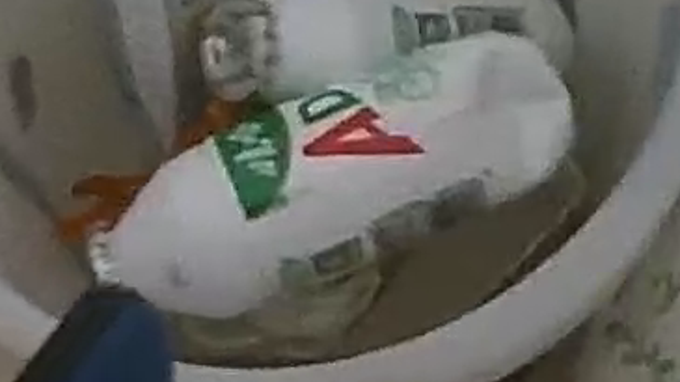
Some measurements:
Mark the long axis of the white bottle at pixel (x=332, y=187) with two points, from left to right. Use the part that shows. (x=103, y=290) and (x=562, y=82)
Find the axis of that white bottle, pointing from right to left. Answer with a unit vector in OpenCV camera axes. x=-0.91, y=0.42, z=-0.08
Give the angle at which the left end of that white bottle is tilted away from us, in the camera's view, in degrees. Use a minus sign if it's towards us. -5
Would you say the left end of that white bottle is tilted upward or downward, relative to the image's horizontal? Down
